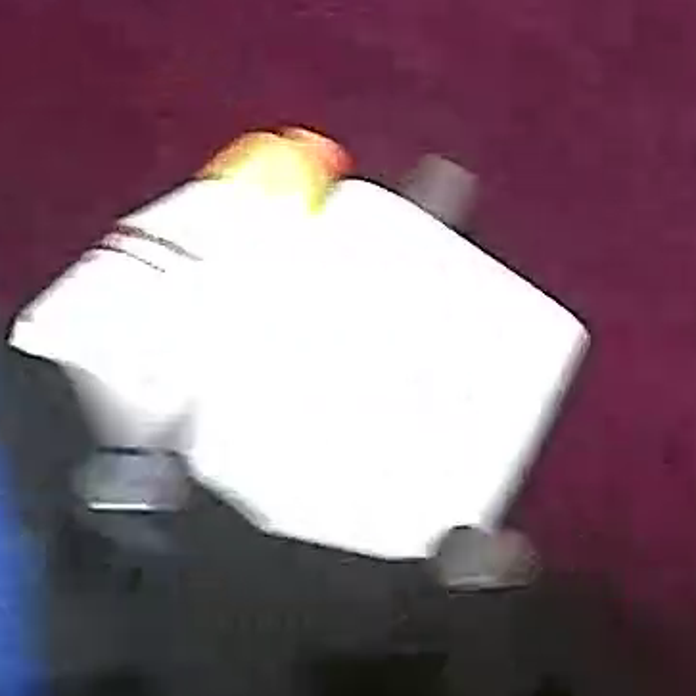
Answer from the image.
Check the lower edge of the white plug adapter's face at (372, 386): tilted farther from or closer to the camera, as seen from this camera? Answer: closer
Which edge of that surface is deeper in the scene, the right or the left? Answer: right
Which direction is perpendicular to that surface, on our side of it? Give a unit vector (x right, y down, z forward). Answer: x=0.26, y=-0.37, z=-0.89
